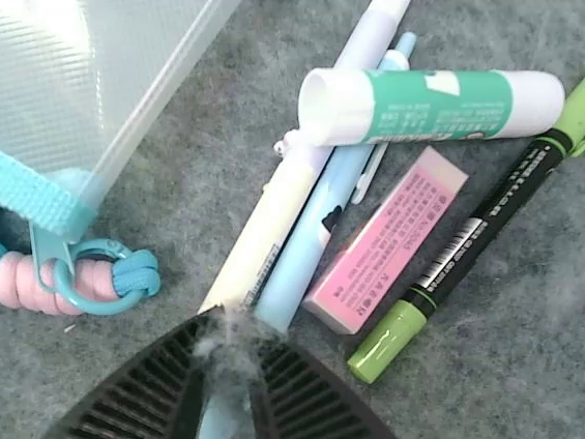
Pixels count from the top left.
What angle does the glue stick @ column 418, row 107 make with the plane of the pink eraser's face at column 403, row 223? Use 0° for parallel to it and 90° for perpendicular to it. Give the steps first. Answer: Ends: left column 294, row 110; right column 563, row 105
Axis, right to left (right, down, forward): [-0.92, 0.09, -0.37]
Other normal: [0.15, -0.14, -0.98]
Result: 12 deg
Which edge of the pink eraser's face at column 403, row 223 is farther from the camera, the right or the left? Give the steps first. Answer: Normal (right, down, forward): [0.15, -0.14, -0.98]
Result: right
